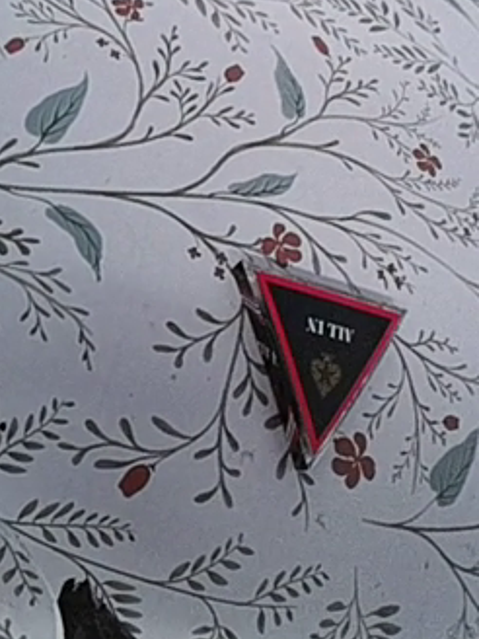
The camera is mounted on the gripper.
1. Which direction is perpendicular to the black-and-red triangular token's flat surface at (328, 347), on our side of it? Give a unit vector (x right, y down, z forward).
[0.42, -0.24, -0.88]
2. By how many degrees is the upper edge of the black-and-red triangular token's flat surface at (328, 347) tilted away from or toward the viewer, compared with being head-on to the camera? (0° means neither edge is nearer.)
Away from the viewer by 13°.
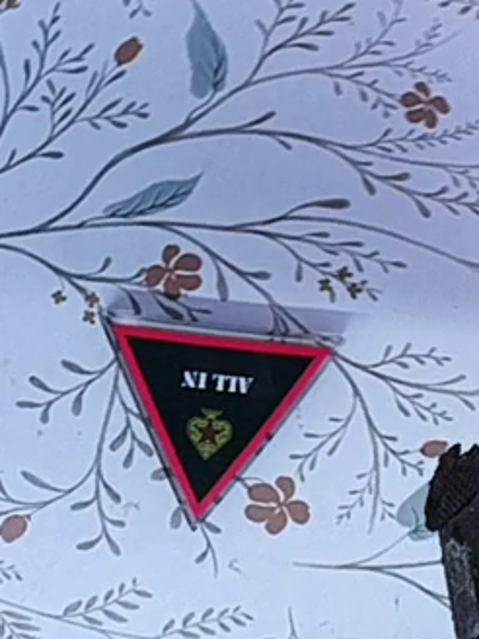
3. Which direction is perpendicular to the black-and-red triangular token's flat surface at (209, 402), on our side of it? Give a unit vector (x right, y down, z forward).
[0.03, 0.05, -1.00]
